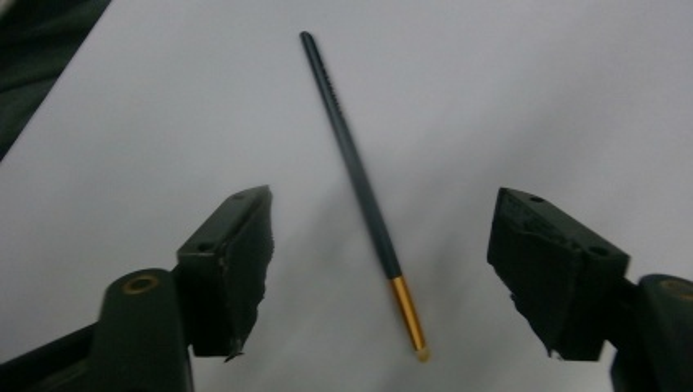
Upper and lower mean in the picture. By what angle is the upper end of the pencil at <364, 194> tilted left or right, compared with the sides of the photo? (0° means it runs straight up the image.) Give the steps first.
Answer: Ends: upper <304, 31>; lower <425, 360>
Result: left by 20 degrees
